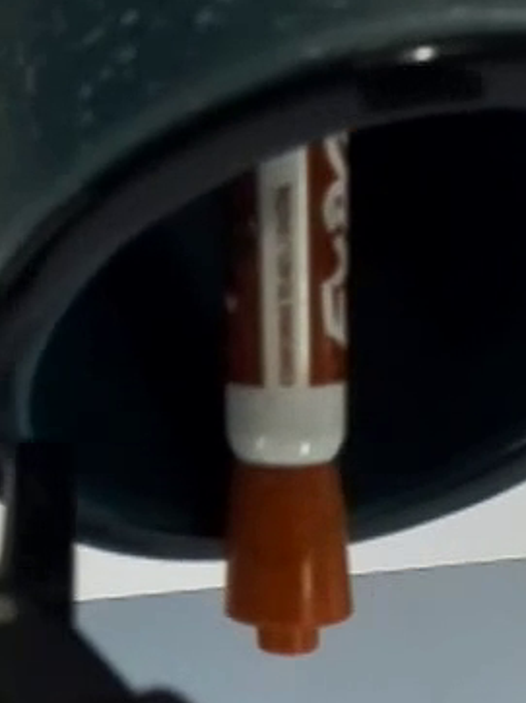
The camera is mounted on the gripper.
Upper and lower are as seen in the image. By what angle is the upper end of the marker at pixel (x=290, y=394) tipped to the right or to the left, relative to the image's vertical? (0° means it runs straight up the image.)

Right by 1°

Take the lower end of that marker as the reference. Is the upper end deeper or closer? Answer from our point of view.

Closer

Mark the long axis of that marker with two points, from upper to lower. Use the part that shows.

(x=293, y=135) and (x=286, y=653)

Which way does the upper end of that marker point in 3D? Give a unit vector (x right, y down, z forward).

x=0.01, y=-0.98, z=-0.18

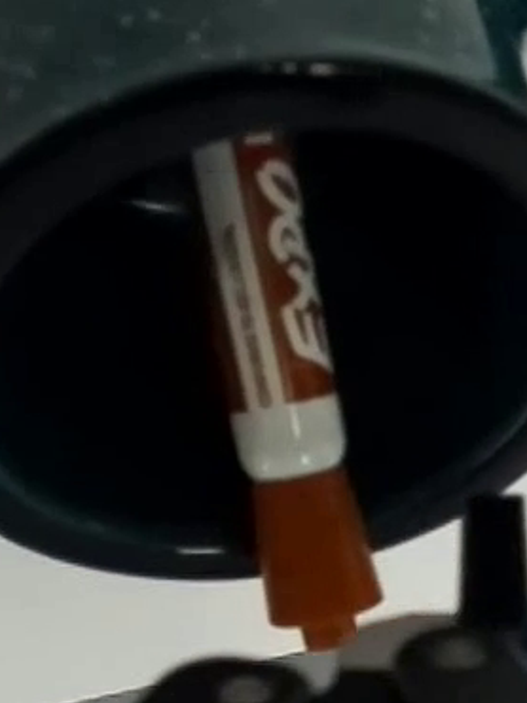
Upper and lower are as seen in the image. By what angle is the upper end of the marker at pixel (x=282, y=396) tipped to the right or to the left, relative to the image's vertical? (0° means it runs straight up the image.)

Left by 9°

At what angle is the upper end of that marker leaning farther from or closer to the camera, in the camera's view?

Closer by 8°

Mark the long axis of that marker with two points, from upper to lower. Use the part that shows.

(x=238, y=134) and (x=325, y=653)

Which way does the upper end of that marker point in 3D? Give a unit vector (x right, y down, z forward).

x=-0.16, y=-0.98, z=-0.10

